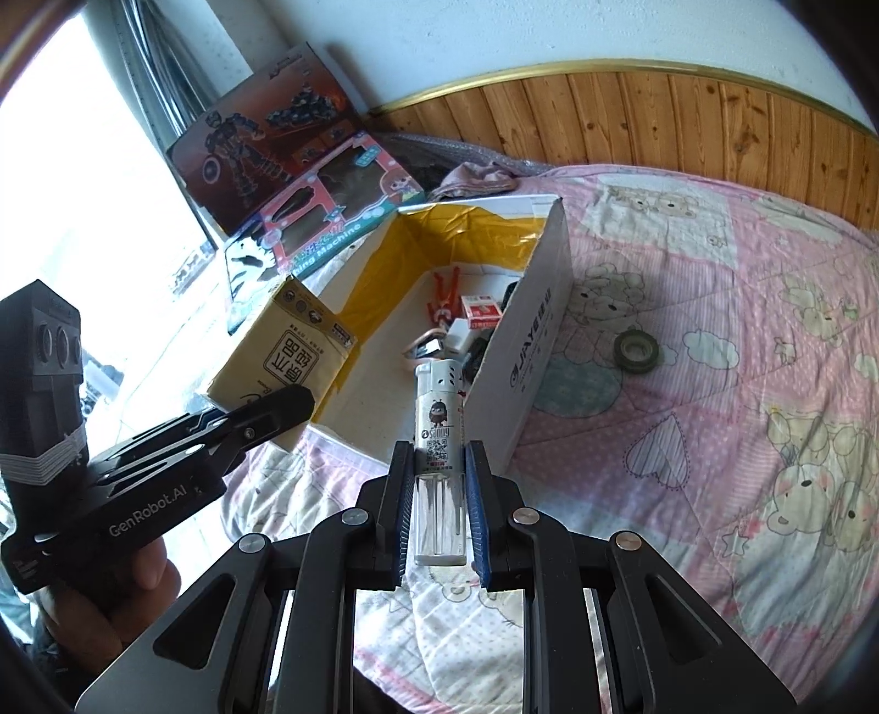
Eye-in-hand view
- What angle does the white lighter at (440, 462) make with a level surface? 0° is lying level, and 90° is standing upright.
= 6 degrees
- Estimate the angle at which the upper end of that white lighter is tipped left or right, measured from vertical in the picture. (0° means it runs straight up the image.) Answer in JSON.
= {"direction": "right", "degrees": 1}
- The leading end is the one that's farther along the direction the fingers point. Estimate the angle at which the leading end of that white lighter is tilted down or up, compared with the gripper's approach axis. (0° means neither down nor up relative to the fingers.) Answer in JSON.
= {"direction": "up", "degrees": 44}
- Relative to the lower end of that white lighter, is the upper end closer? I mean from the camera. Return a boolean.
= false
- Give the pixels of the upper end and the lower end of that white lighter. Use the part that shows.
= (441, 359) and (439, 565)
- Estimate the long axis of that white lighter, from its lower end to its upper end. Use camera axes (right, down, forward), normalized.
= x=0.01, y=-0.84, z=0.54
